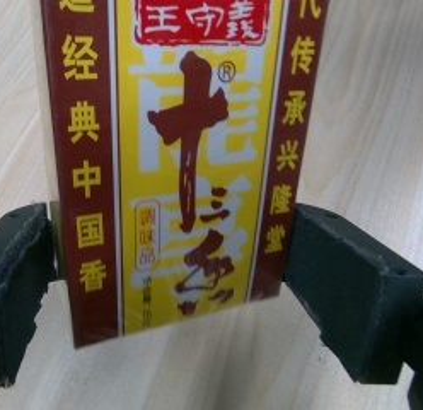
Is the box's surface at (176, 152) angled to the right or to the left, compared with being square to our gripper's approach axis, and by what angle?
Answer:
to the right by 15 degrees
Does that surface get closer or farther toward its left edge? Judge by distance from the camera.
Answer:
closer
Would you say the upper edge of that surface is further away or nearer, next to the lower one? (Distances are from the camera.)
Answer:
nearer
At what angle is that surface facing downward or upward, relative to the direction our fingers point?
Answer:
downward by 4 degrees
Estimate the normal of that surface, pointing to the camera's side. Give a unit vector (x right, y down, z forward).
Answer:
[0.44, 0.35, -0.83]
